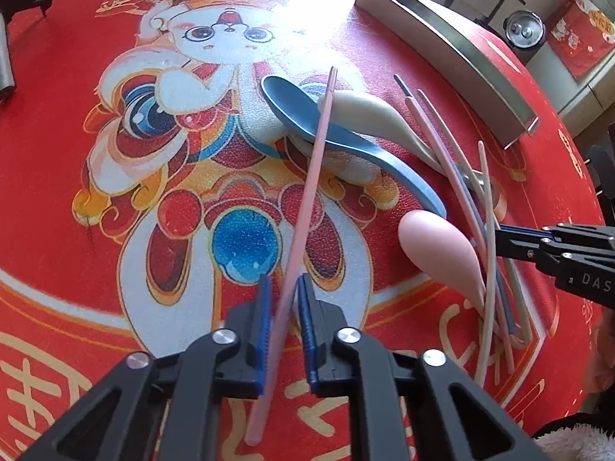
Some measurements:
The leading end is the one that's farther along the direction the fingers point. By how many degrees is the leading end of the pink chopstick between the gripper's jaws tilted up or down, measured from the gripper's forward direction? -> 56 deg up
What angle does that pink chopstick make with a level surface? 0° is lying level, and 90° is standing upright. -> 6 deg
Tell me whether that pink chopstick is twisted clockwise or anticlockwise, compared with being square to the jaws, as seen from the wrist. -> Clockwise
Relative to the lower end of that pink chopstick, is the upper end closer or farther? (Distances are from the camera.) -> Farther
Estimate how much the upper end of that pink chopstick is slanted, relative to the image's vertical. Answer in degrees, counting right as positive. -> 12
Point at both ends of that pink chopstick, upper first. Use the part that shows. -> 333,66 and 252,445
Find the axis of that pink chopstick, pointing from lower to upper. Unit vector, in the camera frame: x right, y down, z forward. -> (0.19, -0.94, 0.28)
